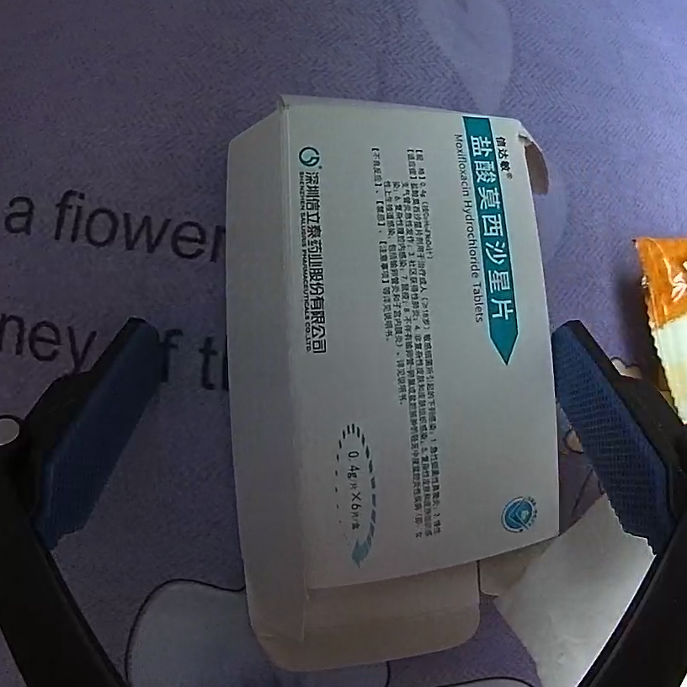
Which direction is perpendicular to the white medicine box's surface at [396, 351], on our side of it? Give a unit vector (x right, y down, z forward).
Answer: [0.20, -0.04, -0.98]
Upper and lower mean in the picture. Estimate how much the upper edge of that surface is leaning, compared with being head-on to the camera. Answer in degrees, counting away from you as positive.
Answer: 2
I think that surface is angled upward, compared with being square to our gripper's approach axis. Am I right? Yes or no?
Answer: yes
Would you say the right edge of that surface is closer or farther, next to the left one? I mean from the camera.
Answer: farther
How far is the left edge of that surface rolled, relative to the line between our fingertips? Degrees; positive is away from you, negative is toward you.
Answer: -11
